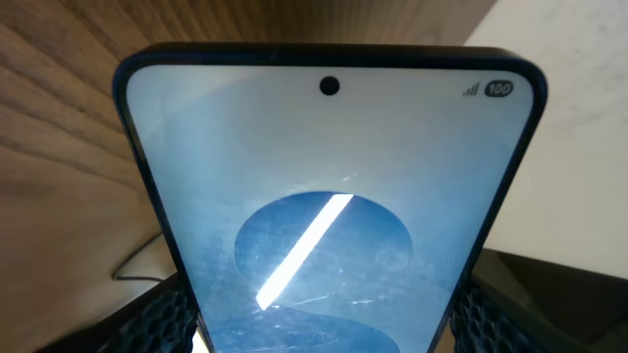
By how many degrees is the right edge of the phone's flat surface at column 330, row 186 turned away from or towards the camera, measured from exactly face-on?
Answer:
0 degrees
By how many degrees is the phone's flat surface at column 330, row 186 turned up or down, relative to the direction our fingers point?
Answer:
Down by 7 degrees
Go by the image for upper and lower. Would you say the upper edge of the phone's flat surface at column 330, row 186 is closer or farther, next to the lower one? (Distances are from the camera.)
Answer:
Closer
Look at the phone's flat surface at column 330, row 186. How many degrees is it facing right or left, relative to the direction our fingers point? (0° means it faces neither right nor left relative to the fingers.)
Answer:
Left by 2 degrees
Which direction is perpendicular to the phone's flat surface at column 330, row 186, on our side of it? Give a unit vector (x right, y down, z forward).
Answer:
x=-0.05, y=0.54, z=-0.84
